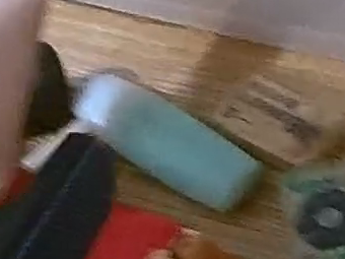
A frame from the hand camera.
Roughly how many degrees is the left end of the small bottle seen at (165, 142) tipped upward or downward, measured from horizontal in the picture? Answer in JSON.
{"direction": "up", "degrees": 34}
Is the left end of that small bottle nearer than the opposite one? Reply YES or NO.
NO
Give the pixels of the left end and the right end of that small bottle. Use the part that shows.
(85, 86) and (247, 195)
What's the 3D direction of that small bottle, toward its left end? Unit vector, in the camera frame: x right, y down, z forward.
[-0.72, -0.46, 0.52]
